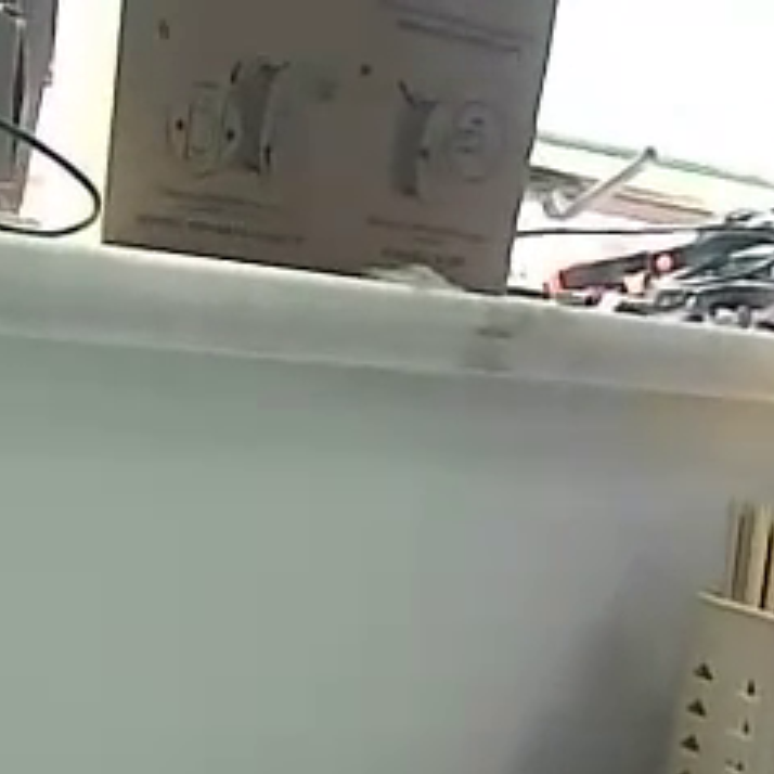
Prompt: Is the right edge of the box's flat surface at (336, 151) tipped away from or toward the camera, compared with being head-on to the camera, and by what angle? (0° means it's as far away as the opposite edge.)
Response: Away by 29 degrees.

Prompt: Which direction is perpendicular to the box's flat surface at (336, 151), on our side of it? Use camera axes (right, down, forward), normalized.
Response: x=0.51, y=0.10, z=-0.85

